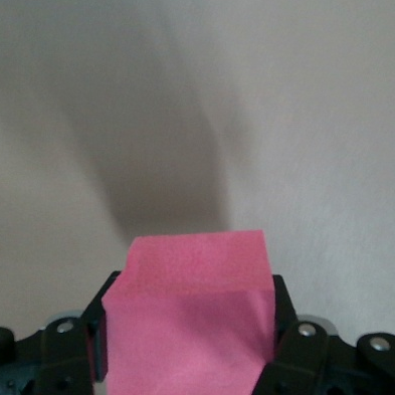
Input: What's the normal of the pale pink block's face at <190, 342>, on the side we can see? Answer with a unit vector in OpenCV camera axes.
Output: (-0.06, 0.20, -0.98)
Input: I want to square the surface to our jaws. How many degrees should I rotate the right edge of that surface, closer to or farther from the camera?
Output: 0 degrees
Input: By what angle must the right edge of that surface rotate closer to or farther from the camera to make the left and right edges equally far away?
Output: turn it farther from the camera by 5 degrees
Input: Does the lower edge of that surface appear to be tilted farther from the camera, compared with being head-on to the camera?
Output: yes
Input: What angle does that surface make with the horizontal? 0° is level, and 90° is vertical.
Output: 4 degrees
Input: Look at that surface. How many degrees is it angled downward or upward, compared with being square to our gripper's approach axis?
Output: down by 1 degree
